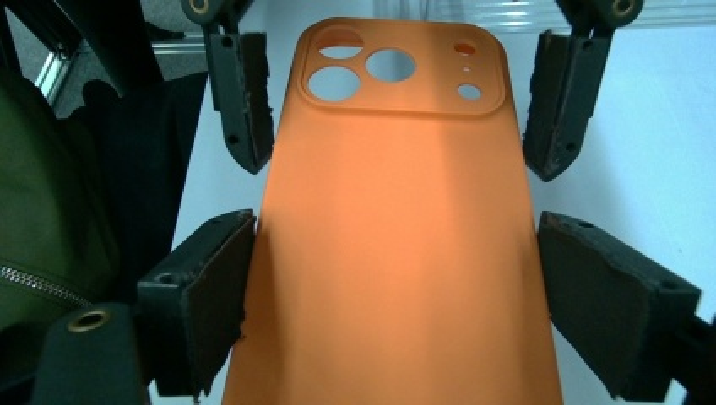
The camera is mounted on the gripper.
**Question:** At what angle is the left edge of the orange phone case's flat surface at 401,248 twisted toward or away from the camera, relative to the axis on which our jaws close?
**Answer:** 0 deg.

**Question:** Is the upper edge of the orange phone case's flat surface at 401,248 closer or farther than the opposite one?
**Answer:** Farther.

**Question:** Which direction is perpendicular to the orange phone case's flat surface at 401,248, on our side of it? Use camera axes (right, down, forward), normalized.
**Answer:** (0.01, -0.43, -0.90)

